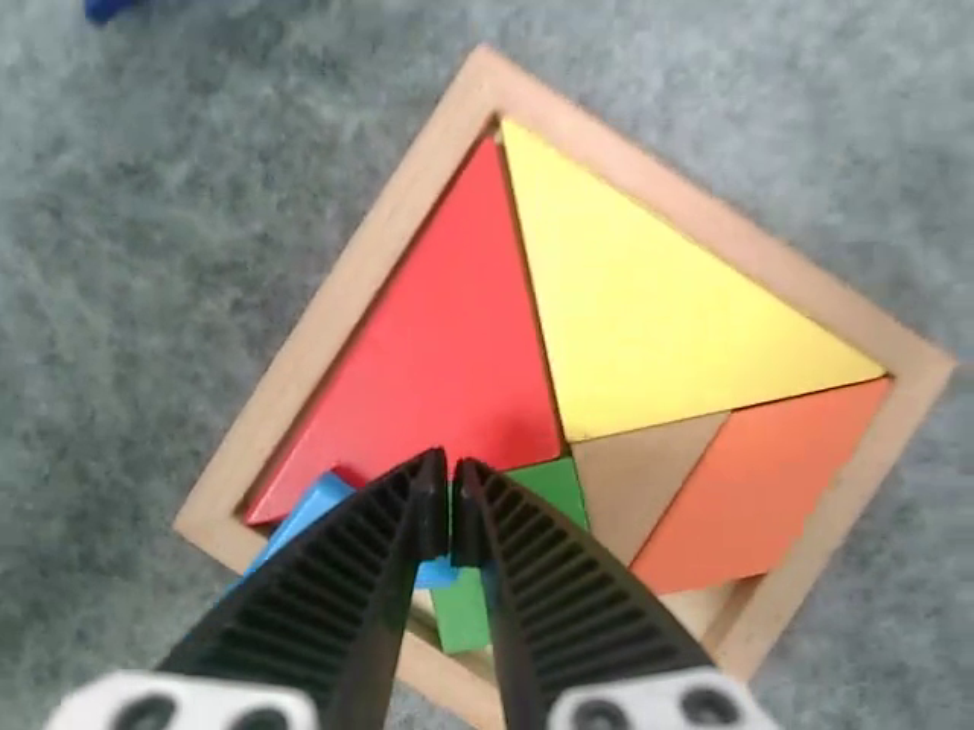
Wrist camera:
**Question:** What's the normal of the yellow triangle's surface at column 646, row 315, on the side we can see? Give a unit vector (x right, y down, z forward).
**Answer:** (-0.01, 0.01, -1.00)

